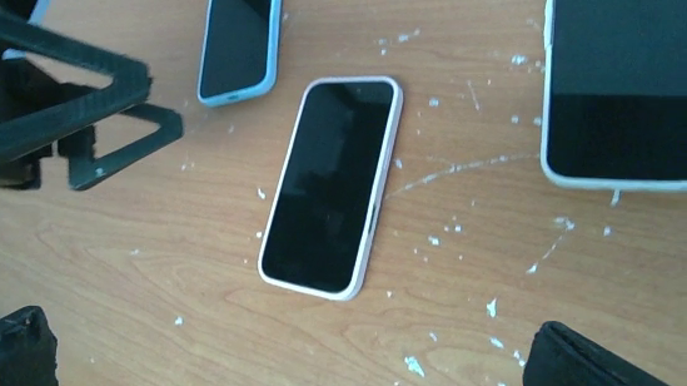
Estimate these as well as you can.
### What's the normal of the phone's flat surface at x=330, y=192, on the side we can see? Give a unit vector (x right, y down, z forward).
(-0.42, -0.30, -0.86)

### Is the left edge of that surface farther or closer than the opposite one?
Farther

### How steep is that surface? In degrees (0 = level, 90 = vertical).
0 deg

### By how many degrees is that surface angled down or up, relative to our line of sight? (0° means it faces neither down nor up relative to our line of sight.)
Up by 19 deg

